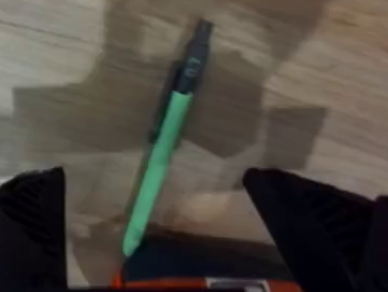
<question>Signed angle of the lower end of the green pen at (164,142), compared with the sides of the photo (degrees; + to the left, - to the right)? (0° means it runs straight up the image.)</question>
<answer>19</answer>
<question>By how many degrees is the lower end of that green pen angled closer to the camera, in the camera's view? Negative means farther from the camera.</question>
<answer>-28</answer>
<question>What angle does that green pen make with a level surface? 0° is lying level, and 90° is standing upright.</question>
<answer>0°</answer>
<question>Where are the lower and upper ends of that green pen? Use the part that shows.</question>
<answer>(125,255) and (206,21)</answer>
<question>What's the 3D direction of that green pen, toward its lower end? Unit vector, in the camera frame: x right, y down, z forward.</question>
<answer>(-0.31, 0.85, 0.42)</answer>
